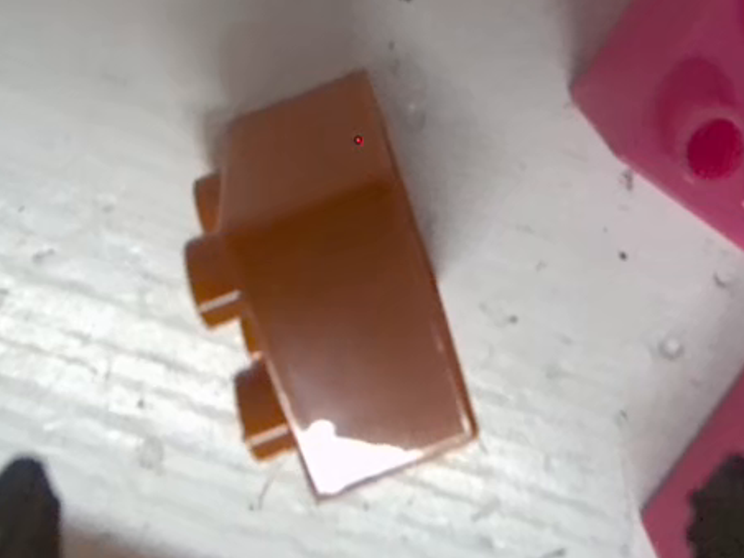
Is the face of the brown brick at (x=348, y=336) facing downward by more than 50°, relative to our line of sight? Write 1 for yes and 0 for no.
0

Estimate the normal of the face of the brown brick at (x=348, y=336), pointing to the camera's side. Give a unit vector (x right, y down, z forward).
x=0.10, y=0.43, z=-0.90

